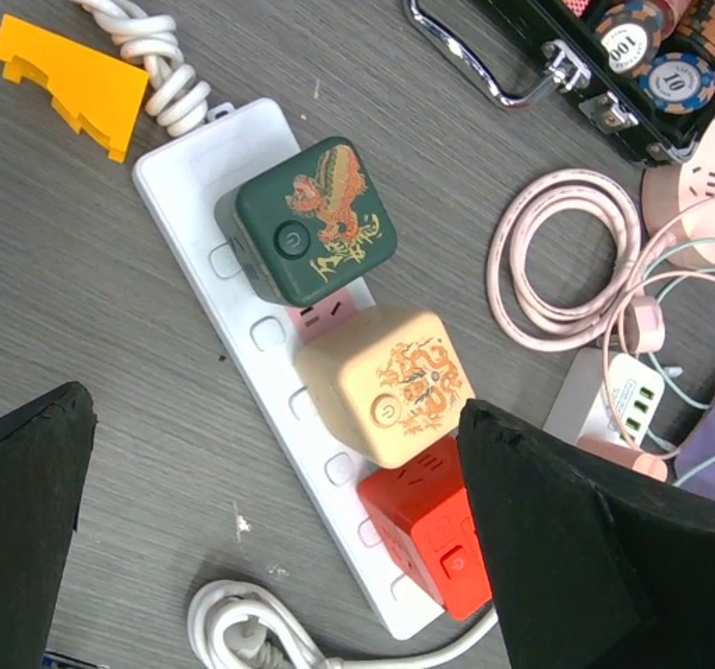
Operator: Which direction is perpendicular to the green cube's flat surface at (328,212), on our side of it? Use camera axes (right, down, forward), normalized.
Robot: [0.39, 0.11, -0.91]
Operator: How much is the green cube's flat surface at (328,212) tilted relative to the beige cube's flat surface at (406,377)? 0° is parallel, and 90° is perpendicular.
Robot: 2°.
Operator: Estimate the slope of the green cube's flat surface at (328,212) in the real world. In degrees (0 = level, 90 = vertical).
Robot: 1°.
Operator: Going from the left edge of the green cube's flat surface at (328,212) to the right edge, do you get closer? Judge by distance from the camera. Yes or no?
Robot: No.
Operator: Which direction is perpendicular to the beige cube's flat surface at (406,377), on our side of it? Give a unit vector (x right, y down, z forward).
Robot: [0.42, 0.08, -0.91]
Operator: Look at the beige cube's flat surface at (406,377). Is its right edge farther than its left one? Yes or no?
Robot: Yes.
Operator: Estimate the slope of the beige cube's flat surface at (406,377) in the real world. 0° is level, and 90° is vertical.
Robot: 1°.
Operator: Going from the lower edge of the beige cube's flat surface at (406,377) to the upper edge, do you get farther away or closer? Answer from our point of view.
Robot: Closer.
